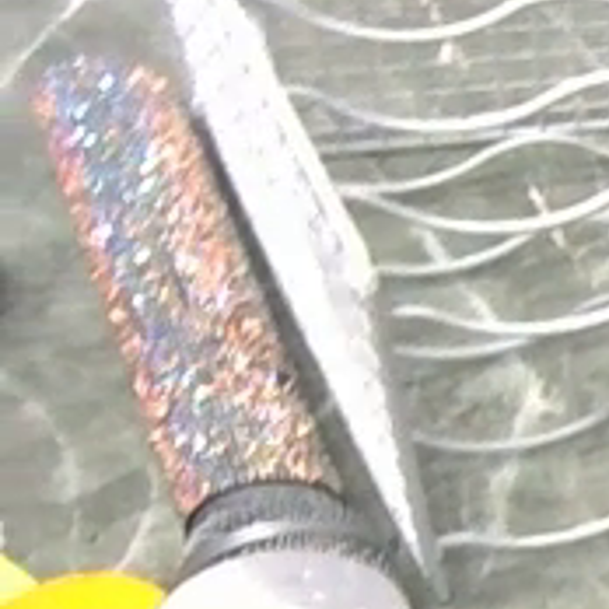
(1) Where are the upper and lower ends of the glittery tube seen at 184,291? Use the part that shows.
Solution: 84,60 and 273,501
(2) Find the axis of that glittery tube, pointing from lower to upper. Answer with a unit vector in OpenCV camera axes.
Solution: x=-0.21, y=-0.66, z=0.72
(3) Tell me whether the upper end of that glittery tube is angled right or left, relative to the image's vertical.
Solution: left
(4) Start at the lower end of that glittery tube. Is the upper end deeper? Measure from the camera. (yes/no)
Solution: yes
